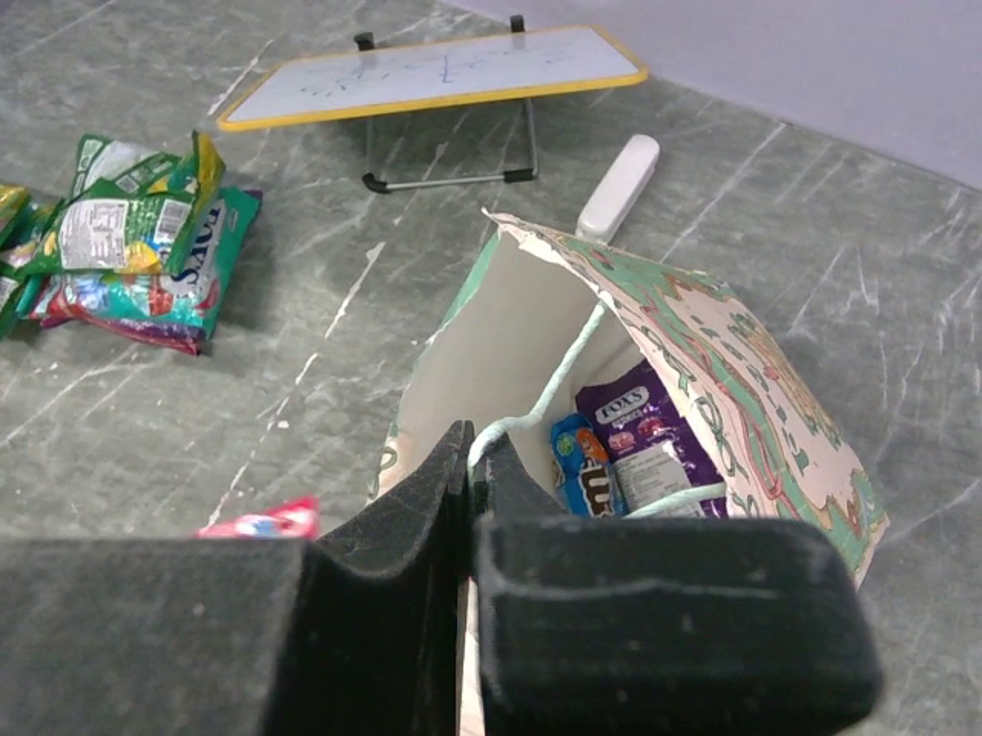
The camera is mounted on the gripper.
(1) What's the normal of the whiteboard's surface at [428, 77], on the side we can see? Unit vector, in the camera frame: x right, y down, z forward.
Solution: [-0.10, -0.78, -0.61]
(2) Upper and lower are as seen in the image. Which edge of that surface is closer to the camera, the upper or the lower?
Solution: Lower
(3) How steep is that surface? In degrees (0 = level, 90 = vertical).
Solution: 33 deg
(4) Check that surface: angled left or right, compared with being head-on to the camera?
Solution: Left
